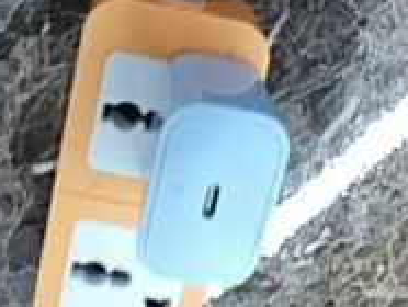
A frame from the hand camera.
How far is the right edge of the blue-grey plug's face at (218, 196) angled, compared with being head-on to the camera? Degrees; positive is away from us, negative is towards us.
3
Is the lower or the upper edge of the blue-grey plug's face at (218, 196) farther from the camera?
Lower.
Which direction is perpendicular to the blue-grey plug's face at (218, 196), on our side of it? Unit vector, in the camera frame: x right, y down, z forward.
x=0.03, y=0.37, z=-0.93
